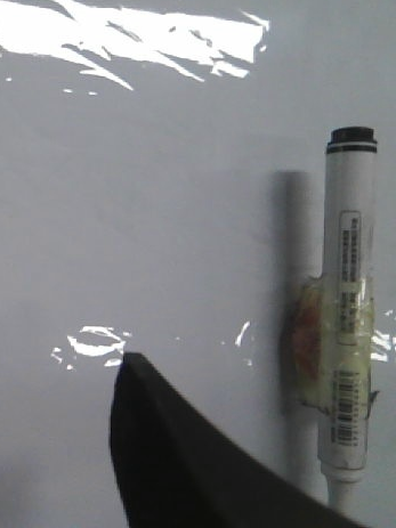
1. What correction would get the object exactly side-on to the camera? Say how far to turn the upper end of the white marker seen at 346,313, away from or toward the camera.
Turn it away from the camera by 4 degrees.
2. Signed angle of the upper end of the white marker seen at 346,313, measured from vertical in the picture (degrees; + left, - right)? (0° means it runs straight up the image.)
-2
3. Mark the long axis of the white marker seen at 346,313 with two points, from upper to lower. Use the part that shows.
351,127 and 339,511
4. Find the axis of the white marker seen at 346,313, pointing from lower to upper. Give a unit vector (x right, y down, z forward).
[0.05, -1.00, 0.00]
